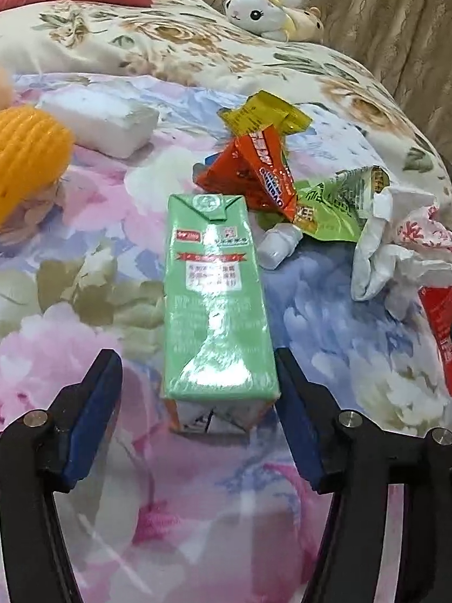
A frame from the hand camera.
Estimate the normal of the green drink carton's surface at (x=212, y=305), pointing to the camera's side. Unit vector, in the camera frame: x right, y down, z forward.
x=0.09, y=-0.53, z=-0.84
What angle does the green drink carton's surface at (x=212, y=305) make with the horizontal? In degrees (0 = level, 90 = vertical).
11°
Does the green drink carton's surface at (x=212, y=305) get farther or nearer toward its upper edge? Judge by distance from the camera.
farther
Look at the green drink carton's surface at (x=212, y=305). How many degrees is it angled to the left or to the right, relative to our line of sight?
right by 4°
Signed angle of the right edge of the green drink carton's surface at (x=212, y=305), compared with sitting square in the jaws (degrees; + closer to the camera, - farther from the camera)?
1
